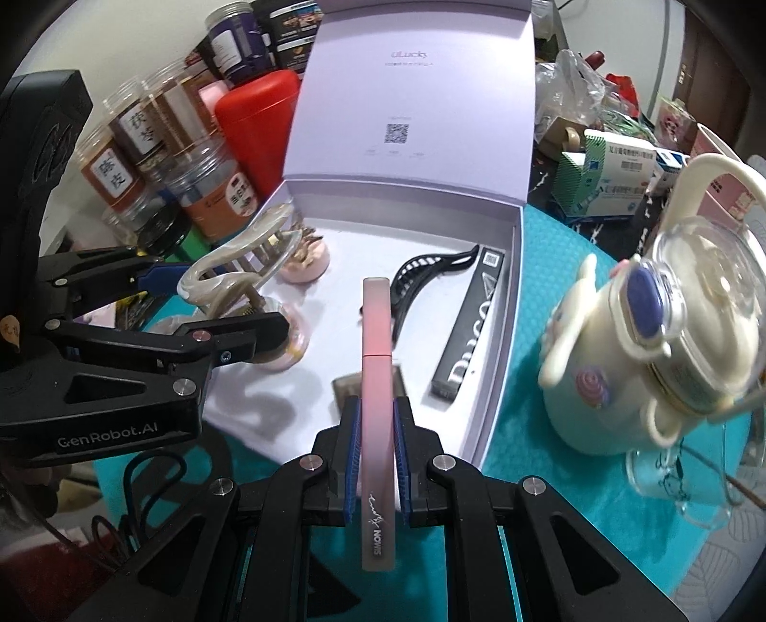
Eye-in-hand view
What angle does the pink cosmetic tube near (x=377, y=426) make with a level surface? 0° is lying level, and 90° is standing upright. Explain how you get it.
Ends: lower (x=377, y=571); upper (x=376, y=278)
Axis, upper to lower (right, down, forward): x=0.01, y=0.89, z=-0.46
Up: x=-0.13, y=-0.46, z=-0.88
Result: 0°
